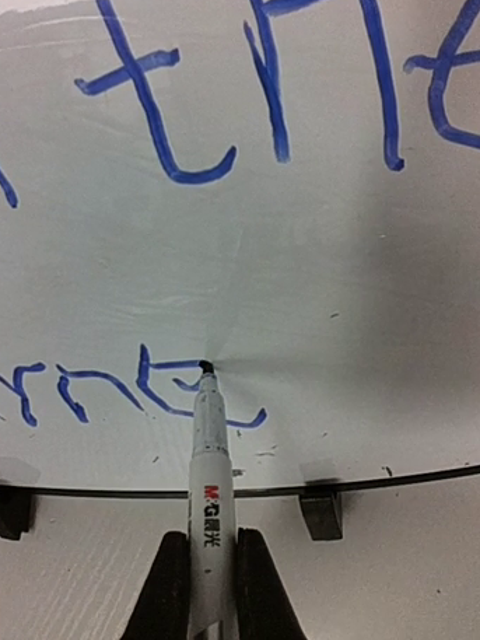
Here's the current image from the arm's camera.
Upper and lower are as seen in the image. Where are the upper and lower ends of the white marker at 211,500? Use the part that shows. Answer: 209,361 and 214,639
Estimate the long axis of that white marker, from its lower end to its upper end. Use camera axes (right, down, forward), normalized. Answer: x=-0.06, y=-0.54, z=0.84
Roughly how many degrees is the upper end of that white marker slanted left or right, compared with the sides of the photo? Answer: 1 degree left
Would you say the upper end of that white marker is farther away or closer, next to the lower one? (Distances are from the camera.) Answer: Farther away
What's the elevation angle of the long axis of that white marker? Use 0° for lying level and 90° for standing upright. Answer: 31 degrees
